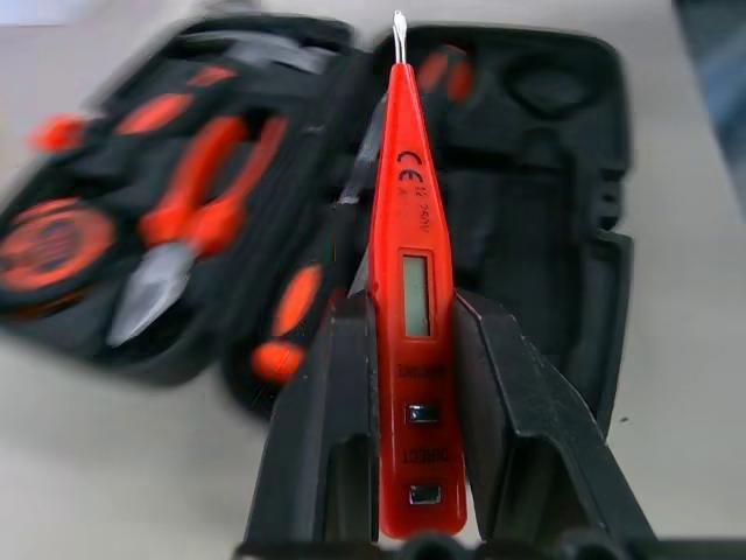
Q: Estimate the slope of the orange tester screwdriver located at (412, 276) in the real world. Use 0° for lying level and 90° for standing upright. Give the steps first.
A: Ends: upper (399, 11); lower (424, 538)
Axis, lower to upper (right, down, forward): (-0.01, -0.91, 0.41)
Up: (-0.10, -0.53, -0.84)
Result: 8 degrees
